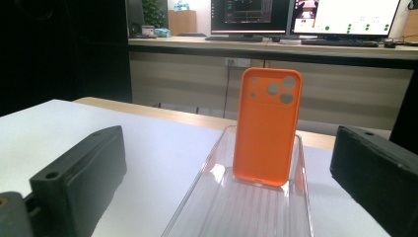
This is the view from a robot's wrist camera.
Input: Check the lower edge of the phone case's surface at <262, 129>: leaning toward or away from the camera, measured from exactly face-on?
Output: Away.
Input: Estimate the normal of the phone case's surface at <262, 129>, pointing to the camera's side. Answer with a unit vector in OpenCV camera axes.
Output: [-0.26, 0.12, -0.96]
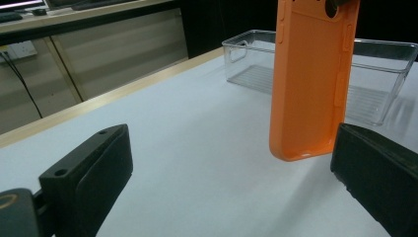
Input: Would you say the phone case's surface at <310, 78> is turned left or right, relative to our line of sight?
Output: Right.
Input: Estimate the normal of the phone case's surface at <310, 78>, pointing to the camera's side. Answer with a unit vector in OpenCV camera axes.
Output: [0.48, 0.15, -0.87]
